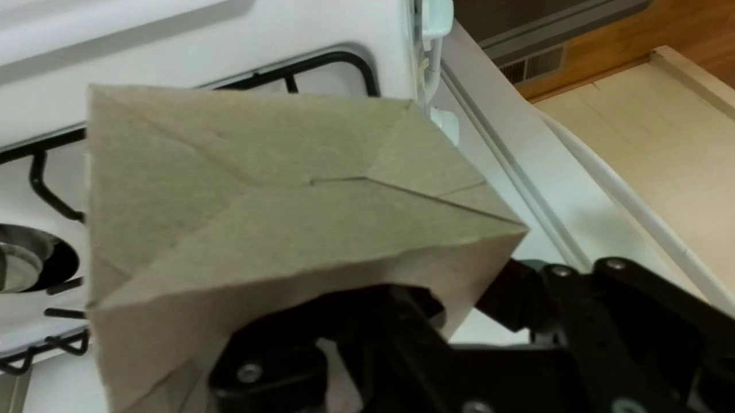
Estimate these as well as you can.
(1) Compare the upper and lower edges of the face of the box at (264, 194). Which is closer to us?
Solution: Lower.
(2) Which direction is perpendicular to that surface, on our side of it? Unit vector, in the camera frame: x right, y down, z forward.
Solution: (0.21, -0.74, -0.64)
